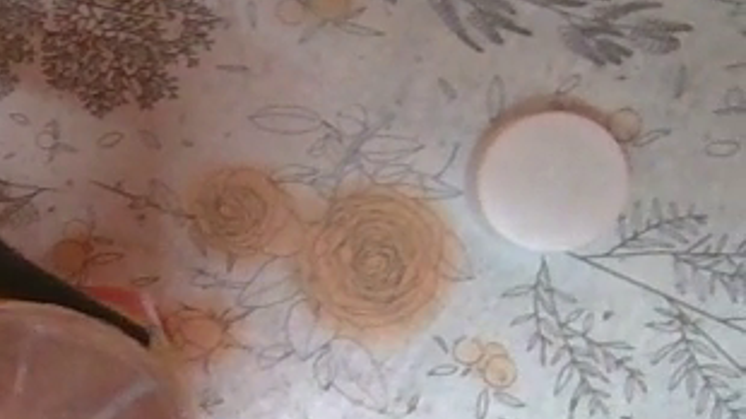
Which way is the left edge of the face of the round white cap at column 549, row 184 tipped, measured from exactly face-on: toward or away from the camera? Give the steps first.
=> Normal (right, down, forward): [0.20, -0.06, -0.98]
Result: Toward.
